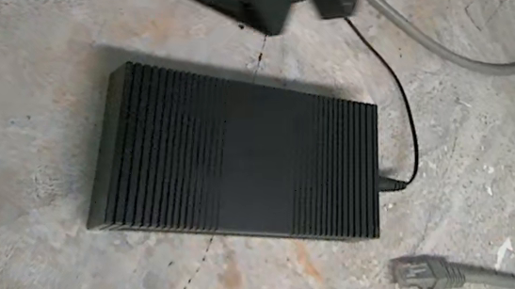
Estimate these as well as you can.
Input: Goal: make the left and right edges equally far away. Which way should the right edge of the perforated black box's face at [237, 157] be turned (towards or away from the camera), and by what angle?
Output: Turn it towards the camera by 24 degrees.
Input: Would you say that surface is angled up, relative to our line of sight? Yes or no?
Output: Yes.
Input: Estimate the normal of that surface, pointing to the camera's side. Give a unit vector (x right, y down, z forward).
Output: [0.42, -0.15, -0.89]
